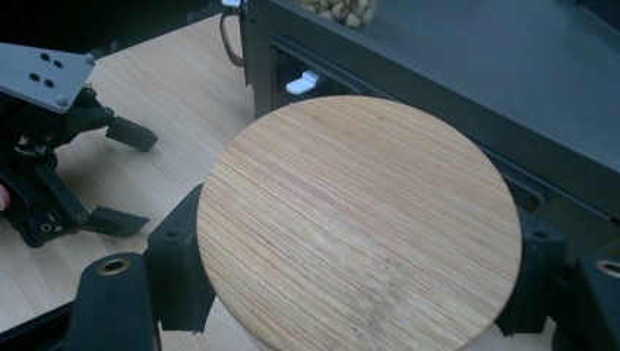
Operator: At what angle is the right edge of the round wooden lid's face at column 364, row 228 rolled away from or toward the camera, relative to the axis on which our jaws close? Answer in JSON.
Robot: {"direction": "toward", "degrees": 3}
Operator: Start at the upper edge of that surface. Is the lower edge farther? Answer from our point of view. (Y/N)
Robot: N
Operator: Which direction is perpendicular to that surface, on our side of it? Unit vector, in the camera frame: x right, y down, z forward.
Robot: (-0.04, -0.54, -0.84)
